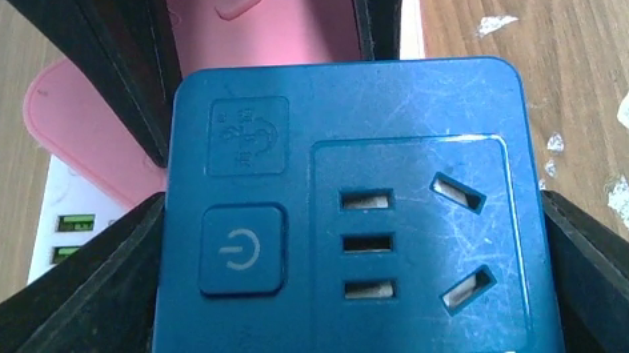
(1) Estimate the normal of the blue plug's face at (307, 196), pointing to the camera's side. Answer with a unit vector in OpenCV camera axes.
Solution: [-0.09, -0.14, -0.99]
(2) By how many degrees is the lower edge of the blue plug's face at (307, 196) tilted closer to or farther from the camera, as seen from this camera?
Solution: 6° closer to the camera
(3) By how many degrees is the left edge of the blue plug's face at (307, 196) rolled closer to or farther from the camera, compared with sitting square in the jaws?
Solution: 0°
